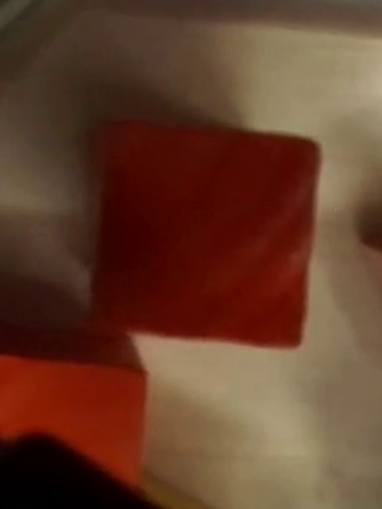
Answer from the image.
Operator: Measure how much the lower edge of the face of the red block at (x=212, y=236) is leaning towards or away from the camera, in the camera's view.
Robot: away by 5 deg
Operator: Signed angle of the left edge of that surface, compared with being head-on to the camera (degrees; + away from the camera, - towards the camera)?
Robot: -2
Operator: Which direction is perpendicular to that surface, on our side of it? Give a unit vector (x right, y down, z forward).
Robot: [0.02, 0.10, -0.99]
